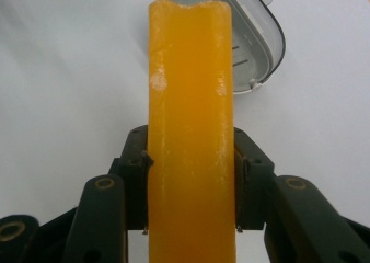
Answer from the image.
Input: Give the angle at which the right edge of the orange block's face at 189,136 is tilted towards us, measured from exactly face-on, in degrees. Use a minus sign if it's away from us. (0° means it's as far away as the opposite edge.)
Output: -3
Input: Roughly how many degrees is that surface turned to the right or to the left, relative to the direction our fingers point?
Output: To the left by 4 degrees.
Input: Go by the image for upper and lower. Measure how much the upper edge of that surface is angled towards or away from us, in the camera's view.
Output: Away from us by 3 degrees.
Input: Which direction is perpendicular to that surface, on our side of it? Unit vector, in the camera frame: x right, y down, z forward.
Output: [0.03, -0.07, -1.00]
